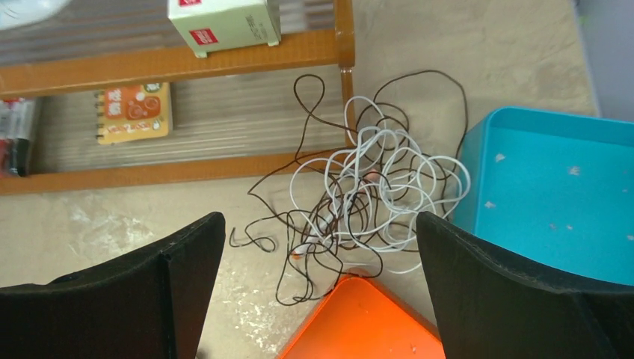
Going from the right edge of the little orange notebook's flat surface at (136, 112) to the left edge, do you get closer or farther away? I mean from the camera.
Farther away.
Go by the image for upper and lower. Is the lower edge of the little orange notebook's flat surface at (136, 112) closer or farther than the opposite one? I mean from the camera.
Closer.
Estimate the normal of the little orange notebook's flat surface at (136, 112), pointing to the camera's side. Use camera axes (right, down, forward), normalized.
(-0.07, -0.17, -0.98)
